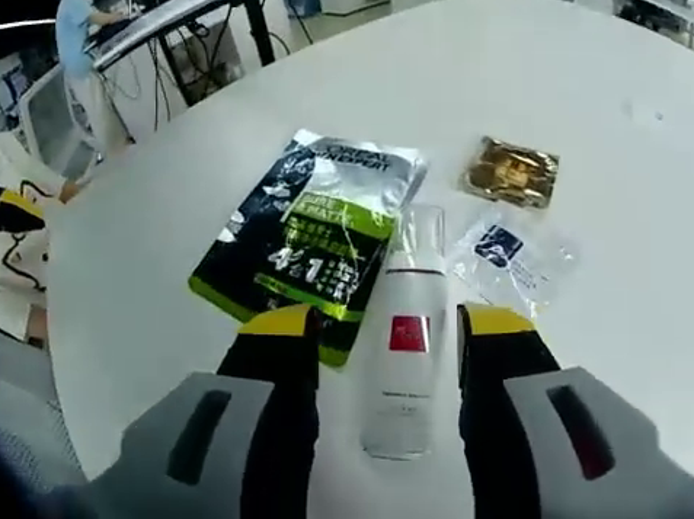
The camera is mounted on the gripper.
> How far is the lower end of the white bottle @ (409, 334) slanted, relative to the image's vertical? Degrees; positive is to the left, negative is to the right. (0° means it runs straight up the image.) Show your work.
Ends: lower (394, 458); upper (419, 205)
Result: 6
